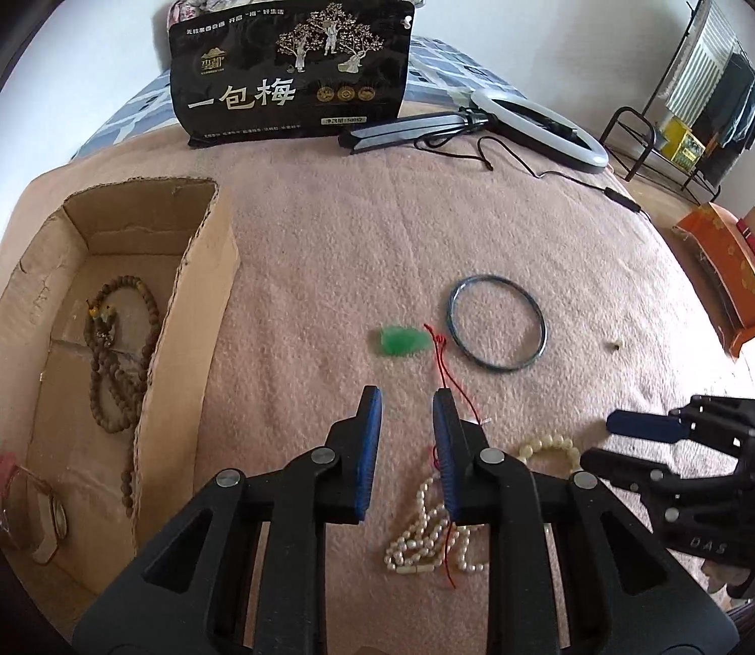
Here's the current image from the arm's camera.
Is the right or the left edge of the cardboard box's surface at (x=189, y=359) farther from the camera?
The right edge
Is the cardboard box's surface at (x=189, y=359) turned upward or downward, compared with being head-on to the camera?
Downward
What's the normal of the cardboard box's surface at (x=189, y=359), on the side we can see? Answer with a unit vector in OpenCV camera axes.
(0.97, 0.11, 0.19)
